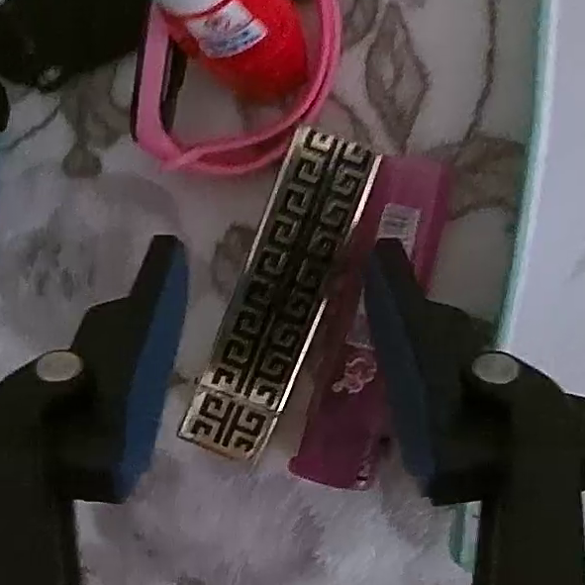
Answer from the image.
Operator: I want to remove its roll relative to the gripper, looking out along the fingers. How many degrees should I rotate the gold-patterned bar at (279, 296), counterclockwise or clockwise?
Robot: turn it 22 degrees counterclockwise
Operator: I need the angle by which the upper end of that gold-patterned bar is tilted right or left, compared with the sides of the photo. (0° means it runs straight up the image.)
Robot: 22 degrees right
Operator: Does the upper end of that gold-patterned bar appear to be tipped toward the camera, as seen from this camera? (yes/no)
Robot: yes
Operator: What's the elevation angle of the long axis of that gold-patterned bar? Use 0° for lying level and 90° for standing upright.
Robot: 5 degrees
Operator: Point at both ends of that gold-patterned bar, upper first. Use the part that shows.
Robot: (340, 137) and (215, 452)
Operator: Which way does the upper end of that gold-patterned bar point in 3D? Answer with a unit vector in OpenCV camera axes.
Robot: x=0.36, y=-0.92, z=-0.15
